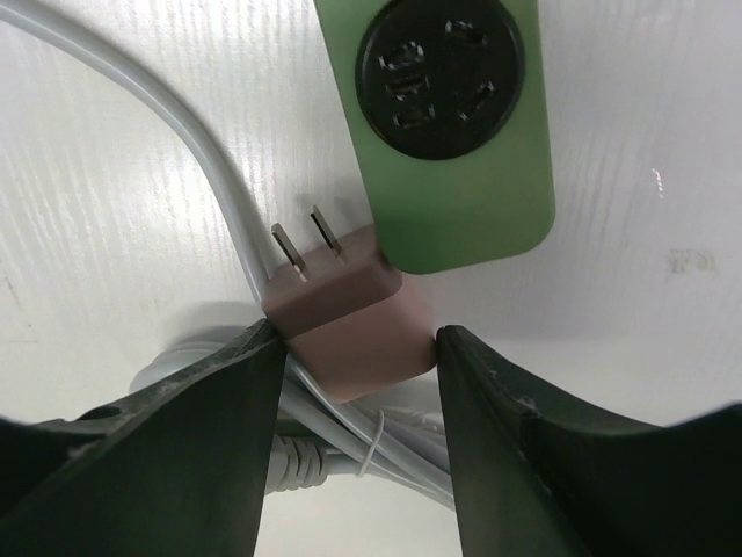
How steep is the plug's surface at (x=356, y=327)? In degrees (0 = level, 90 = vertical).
2°
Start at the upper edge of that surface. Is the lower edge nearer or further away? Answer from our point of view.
Further away
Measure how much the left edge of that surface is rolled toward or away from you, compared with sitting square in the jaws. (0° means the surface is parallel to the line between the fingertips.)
Away by 1°
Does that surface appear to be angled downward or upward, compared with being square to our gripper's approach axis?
Up
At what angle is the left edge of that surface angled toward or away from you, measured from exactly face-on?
Away by 3°
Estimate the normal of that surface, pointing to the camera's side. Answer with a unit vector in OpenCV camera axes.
[-0.01, 0.50, -0.87]
